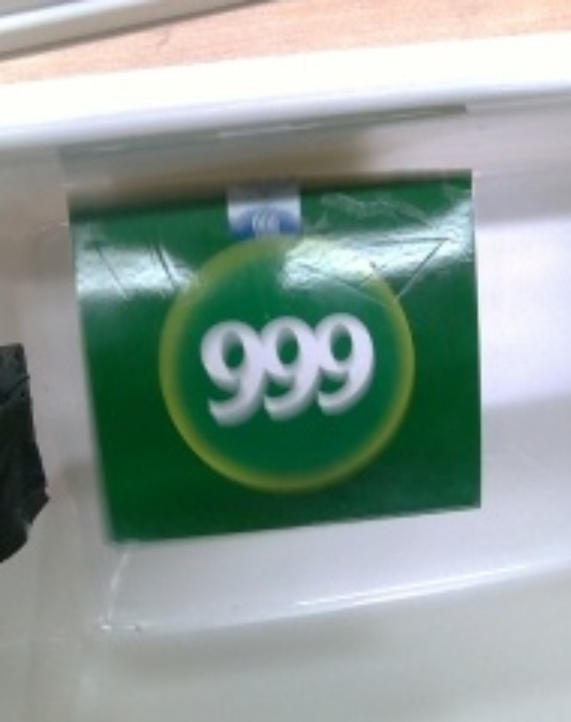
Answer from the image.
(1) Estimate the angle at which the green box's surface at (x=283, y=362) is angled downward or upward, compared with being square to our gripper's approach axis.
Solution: Upward by 5 degrees.
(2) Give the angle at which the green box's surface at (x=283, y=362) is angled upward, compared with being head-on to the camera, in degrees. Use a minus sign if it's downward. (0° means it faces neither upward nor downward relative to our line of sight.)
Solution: -12
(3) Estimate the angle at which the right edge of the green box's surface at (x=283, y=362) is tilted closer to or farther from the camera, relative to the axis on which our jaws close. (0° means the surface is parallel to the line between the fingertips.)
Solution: Farther from the camera by 4 degrees.
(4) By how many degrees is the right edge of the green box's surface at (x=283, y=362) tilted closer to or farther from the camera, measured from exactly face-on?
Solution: Farther from the camera by 5 degrees.
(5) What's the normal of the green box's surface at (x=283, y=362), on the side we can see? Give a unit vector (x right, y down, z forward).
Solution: (0.09, 0.21, -0.97)
